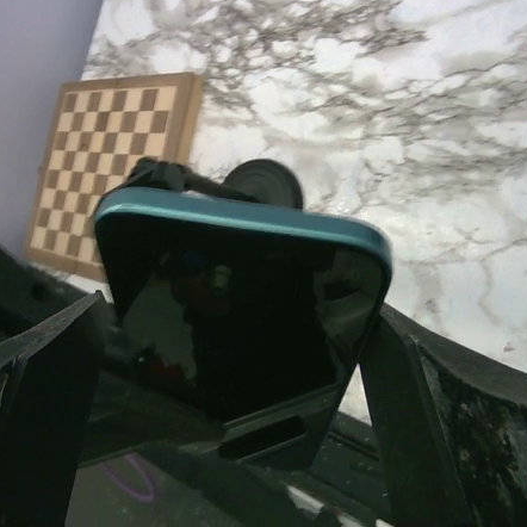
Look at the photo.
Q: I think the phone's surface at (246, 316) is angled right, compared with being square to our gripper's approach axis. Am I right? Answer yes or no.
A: No
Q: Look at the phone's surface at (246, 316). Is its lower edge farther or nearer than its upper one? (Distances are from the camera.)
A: Farther
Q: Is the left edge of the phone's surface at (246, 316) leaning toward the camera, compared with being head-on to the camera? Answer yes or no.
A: No
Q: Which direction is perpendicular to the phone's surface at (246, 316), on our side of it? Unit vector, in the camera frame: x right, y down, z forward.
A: x=-0.11, y=0.74, z=-0.66
